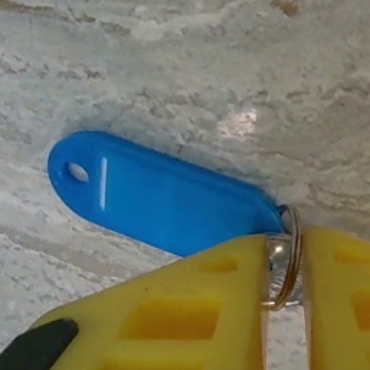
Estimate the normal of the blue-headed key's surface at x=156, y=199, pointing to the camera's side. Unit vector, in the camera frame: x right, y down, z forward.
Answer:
[-0.40, 0.51, -0.76]
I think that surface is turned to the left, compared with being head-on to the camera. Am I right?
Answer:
yes
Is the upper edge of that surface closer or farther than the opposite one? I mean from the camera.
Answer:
closer
